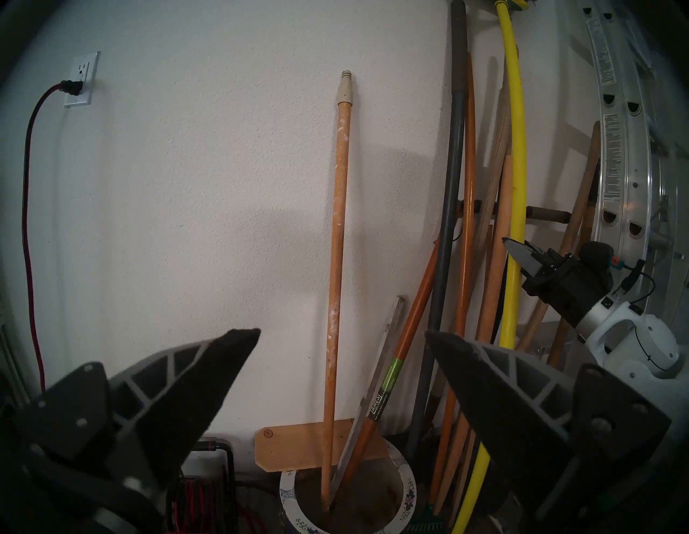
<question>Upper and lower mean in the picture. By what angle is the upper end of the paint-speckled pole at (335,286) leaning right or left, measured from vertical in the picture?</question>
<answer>Right by 3°.</answer>
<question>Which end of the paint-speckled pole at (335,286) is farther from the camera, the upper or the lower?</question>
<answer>Lower.</answer>
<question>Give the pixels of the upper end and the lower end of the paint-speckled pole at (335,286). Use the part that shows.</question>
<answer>(346,70) and (324,512)</answer>
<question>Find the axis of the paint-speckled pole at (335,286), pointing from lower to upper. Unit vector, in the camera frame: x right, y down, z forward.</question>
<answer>x=0.05, y=-0.99, z=-0.15</answer>
